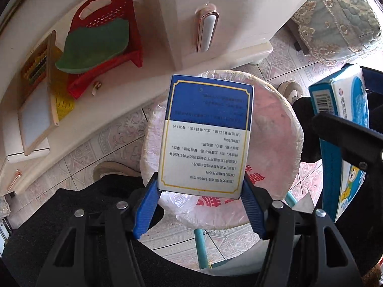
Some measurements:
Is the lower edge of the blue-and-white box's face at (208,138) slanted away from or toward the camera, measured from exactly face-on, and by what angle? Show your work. Normal (right, down, forward): (-0.05, 0.04, -1.00)
Result: 0°
